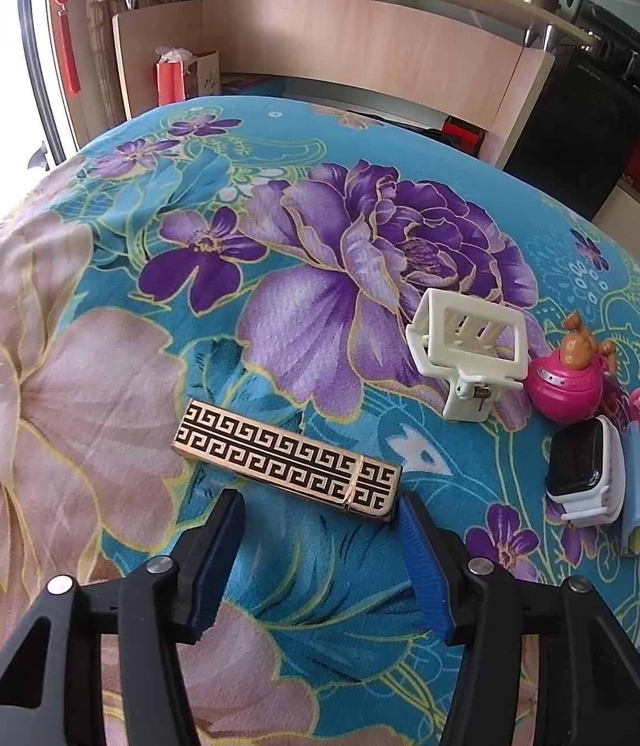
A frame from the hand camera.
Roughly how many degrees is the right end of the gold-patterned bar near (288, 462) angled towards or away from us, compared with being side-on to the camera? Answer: Towards us by 5 degrees.
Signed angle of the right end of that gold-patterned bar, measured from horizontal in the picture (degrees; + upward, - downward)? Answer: -19
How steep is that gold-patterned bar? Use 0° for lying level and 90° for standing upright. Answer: 2 degrees.
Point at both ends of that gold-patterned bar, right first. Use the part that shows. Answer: (398, 498) and (180, 421)
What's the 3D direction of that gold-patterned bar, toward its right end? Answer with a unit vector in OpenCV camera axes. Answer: (0.95, 0.31, -0.08)
